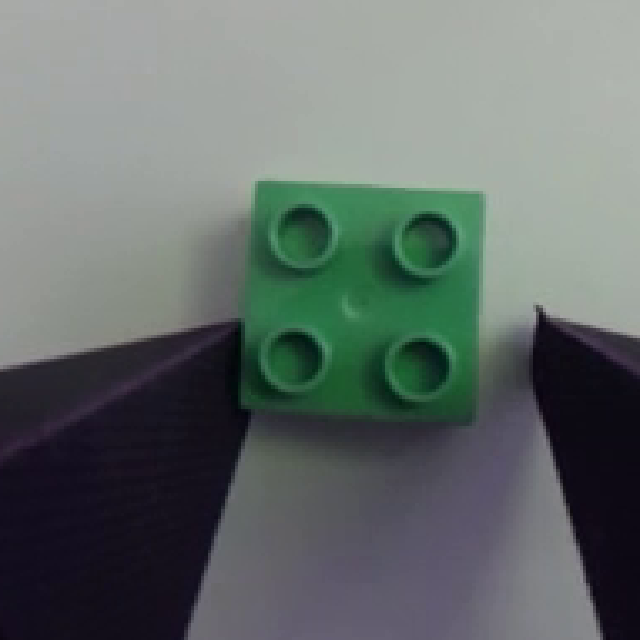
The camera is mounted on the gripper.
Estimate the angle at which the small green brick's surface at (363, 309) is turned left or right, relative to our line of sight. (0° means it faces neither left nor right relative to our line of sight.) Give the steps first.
Normal (right, down, forward): x=-0.14, y=-0.02, z=-0.99
Result: left by 5 degrees
